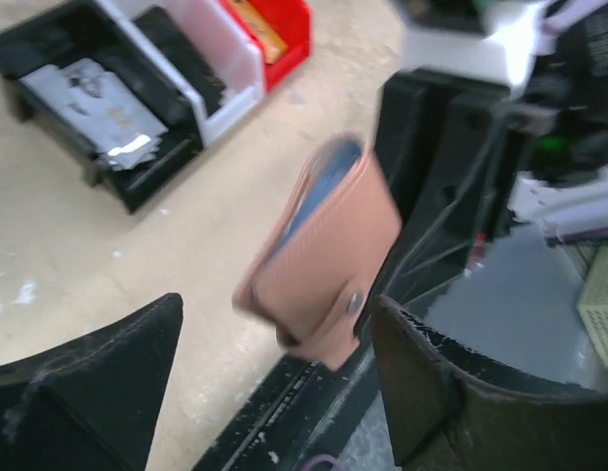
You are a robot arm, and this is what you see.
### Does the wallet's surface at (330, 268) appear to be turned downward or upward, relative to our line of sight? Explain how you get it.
Normal (right, down, forward): [0.71, 0.38, -0.59]
Result: down

